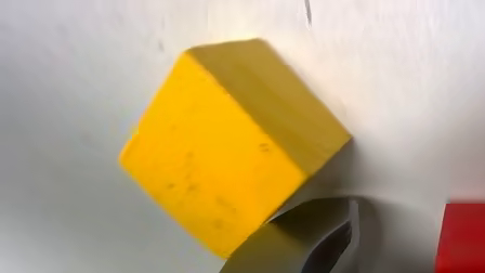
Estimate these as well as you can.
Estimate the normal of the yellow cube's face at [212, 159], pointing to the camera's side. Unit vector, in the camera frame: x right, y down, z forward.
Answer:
[-0.48, 0.27, -0.84]
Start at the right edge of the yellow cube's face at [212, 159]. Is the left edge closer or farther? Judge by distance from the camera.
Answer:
farther
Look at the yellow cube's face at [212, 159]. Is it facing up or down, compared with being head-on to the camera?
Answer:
down
